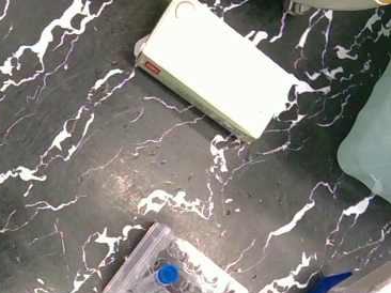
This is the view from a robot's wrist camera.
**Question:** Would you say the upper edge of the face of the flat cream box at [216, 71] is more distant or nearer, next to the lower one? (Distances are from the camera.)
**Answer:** more distant

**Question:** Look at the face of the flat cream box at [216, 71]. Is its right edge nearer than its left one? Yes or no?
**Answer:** no

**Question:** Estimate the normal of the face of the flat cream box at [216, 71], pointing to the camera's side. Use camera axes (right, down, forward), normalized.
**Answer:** [0.32, -0.08, -0.94]

